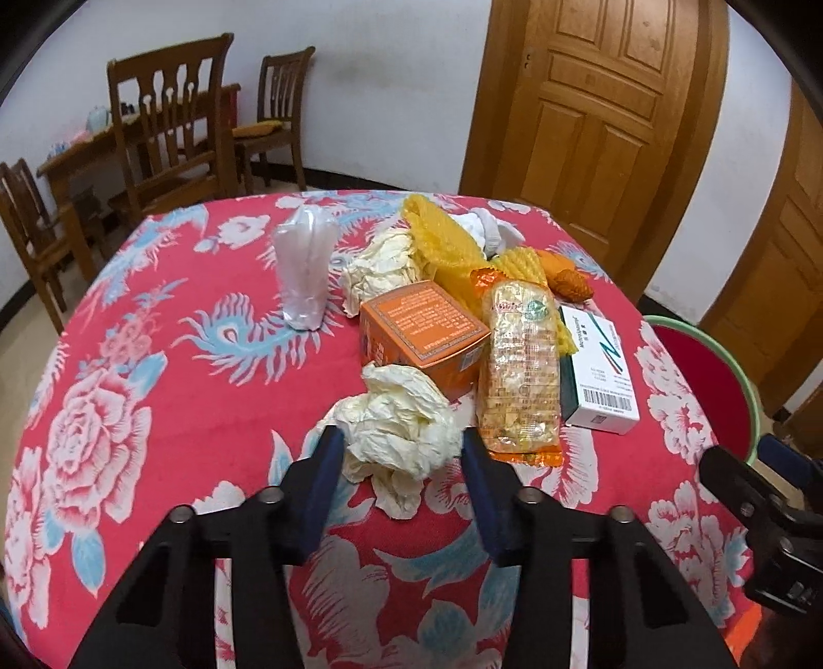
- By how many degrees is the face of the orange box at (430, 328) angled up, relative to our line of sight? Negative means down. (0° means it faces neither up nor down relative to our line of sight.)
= 46
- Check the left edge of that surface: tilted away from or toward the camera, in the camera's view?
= toward
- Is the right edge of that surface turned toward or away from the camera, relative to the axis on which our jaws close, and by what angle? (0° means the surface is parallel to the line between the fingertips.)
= 5° away
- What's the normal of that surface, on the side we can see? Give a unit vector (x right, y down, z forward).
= x=0.13, y=-0.69, z=-0.71
